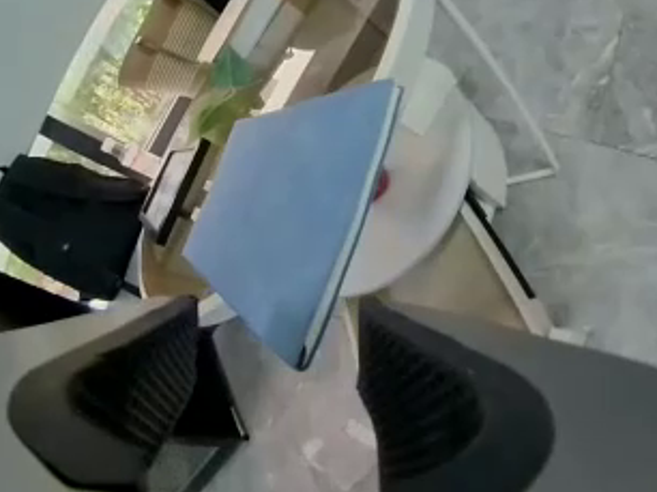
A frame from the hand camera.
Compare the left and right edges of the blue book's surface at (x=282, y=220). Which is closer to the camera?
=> Right.
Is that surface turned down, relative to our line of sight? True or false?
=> False.
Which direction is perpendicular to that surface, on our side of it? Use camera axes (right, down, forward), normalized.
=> (-0.70, -0.28, -0.65)
